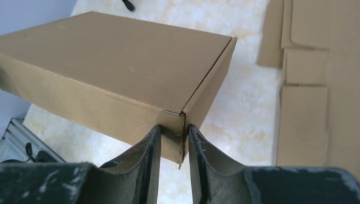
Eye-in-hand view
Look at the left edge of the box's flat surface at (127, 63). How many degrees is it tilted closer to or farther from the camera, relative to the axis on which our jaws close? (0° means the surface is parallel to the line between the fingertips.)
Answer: closer by 1°
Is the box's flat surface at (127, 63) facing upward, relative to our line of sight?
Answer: yes
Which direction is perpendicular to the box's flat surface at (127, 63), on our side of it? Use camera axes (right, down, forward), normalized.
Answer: [0.04, -0.75, -0.66]
